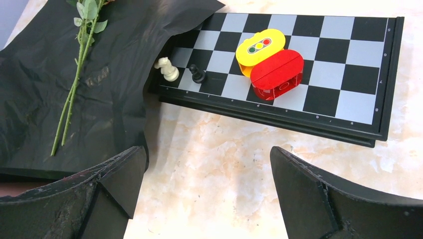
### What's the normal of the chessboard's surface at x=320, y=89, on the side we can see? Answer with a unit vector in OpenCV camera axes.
(-0.31, -0.31, -0.90)

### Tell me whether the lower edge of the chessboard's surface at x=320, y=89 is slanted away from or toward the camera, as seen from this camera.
Toward

